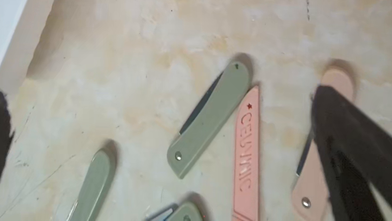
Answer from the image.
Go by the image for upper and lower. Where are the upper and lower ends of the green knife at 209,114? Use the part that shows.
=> 243,63 and 172,170
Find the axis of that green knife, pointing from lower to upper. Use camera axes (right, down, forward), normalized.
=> x=0.62, y=-0.76, z=-0.21
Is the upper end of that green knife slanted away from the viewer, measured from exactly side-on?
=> nope
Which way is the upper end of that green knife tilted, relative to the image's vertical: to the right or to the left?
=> right
